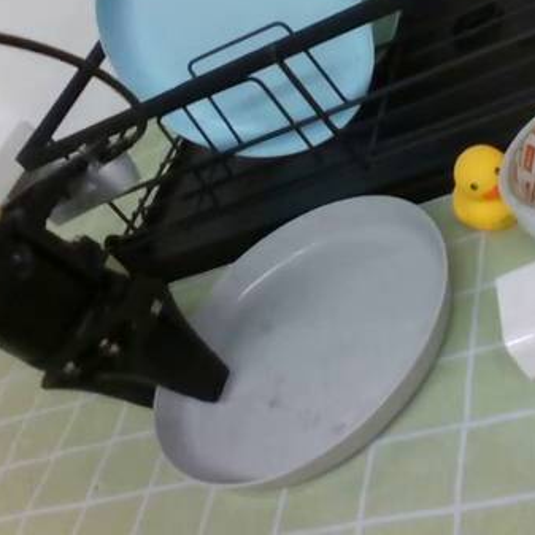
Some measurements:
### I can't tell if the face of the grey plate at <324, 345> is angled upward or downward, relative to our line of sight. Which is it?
Upward

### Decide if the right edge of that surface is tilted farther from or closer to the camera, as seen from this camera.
Closer to the camera

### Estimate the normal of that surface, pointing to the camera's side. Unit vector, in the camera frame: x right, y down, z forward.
x=-0.59, y=-0.57, z=-0.56

